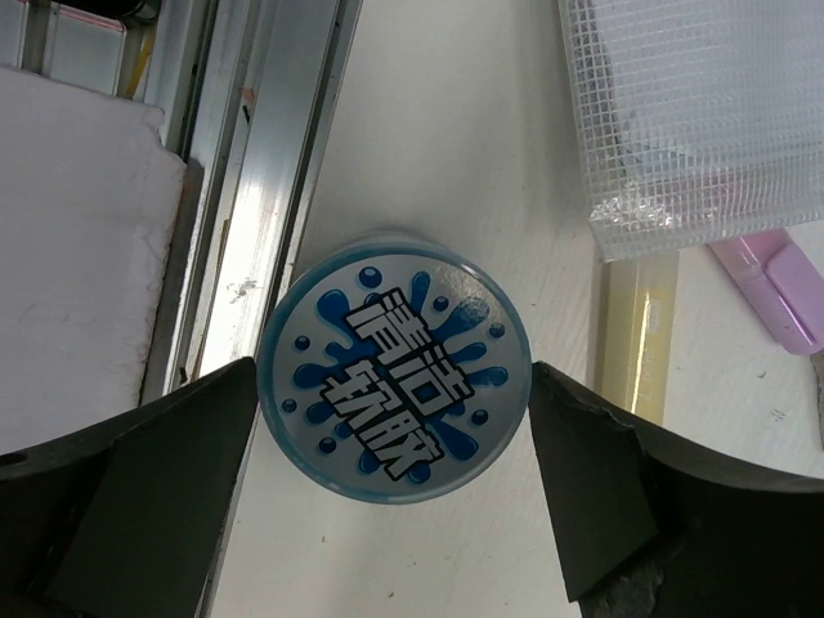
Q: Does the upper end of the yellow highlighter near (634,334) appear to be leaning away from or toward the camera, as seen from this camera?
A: Toward.
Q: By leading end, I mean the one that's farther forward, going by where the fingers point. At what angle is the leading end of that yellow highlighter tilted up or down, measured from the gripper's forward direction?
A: 47° up.
